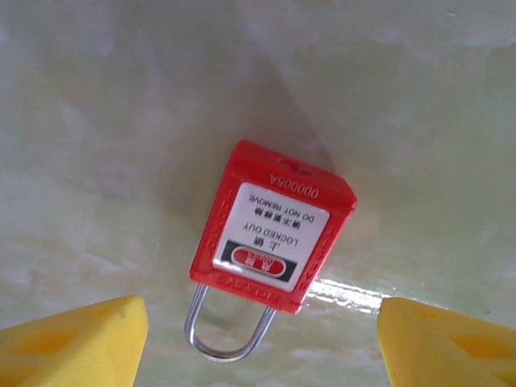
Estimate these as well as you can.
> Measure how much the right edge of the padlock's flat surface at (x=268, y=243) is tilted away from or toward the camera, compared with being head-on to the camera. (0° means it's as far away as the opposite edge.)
1 degree toward the camera
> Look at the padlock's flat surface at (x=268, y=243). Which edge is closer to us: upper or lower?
The upper edge
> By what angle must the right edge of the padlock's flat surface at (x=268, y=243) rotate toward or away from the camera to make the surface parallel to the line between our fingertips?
Turn it 1 degree away from the camera
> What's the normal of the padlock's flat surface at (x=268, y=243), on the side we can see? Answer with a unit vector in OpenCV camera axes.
[-0.04, 0.36, -0.93]
